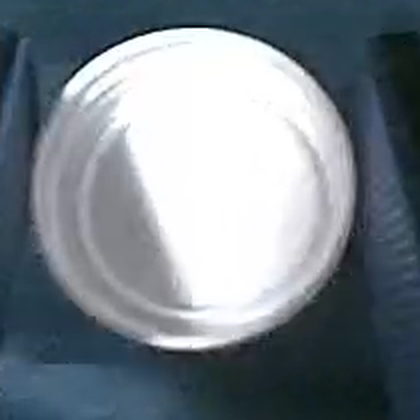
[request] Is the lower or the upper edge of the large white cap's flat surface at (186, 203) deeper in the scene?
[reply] lower
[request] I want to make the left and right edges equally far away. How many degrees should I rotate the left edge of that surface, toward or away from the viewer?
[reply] turn it 6° toward the viewer
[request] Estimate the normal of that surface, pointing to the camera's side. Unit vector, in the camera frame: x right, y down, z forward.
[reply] [-0.09, 0.17, -0.98]
